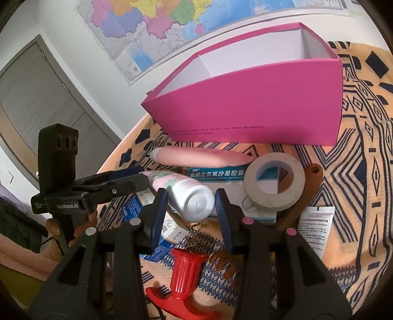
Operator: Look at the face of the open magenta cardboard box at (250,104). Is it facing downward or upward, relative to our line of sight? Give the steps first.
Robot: Normal (right, down, forward): [-0.42, 0.82, -0.39]
Result: Down.
